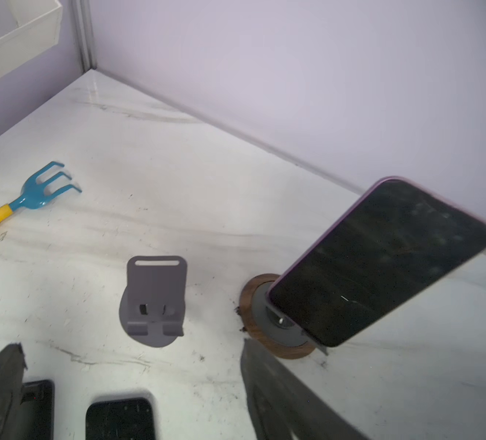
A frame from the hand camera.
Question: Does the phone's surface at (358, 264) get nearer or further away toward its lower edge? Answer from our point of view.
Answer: Further away

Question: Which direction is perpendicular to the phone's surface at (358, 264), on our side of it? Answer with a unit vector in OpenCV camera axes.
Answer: (-0.23, 0.25, -0.94)

